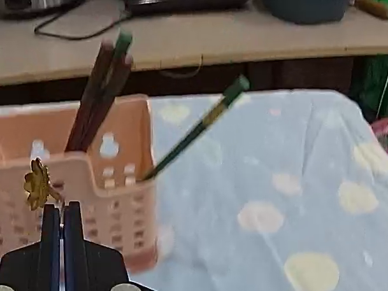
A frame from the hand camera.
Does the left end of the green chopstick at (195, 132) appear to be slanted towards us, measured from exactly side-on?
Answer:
No
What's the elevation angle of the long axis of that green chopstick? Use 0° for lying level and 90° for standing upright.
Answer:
55 degrees
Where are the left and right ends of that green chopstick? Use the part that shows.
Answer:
(141, 184) and (247, 79)
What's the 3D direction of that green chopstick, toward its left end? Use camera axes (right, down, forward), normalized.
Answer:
(-0.55, 0.51, 0.66)
